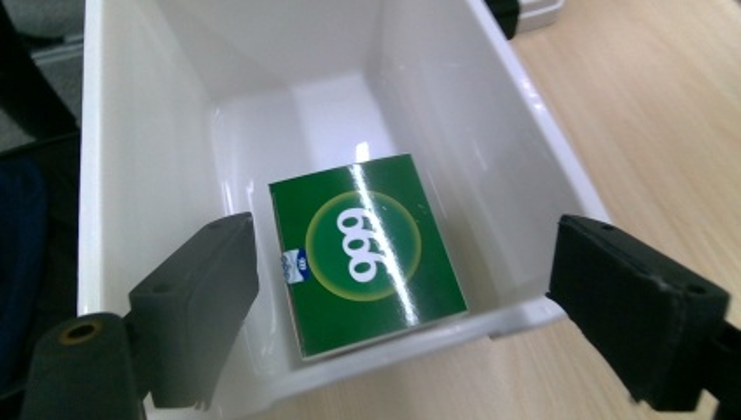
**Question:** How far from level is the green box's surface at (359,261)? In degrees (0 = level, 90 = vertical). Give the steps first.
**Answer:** Normal (right, down, forward): [-0.01, -0.41, -0.91]
Up: [0.02, -0.38, -0.93]
Result: 3°

